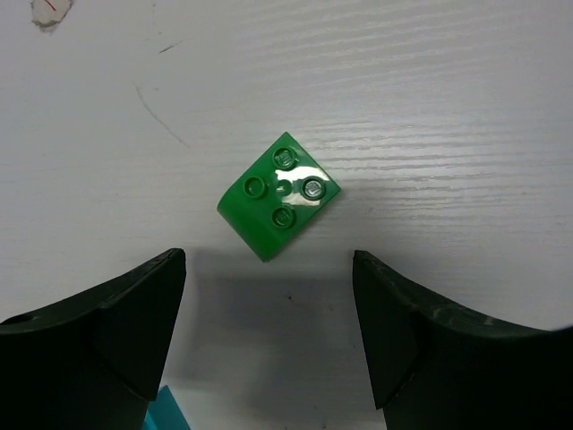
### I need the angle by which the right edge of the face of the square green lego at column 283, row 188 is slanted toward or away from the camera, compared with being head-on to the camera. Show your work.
Normal (right, down, forward): [-0.09, 0.02, -1.00]
Result: Toward by 6 degrees

